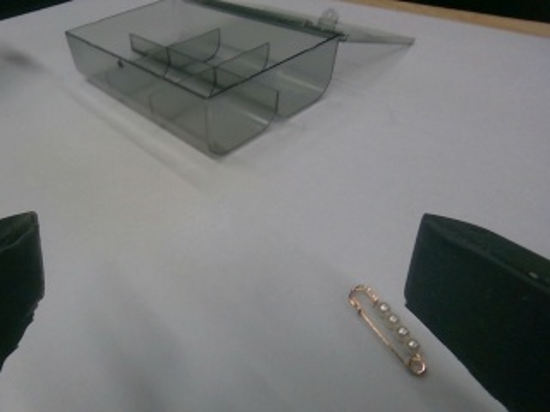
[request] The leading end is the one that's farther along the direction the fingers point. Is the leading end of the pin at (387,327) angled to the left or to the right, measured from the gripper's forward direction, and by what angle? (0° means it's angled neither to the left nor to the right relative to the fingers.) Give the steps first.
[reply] Ends: upper (353,287); lower (427,372)
Axis, lower to upper (right, down, forward): x=-0.52, y=-0.62, z=0.59
Fingers: x=-0.23, y=-0.30, z=0.93
Result: to the left by 23°
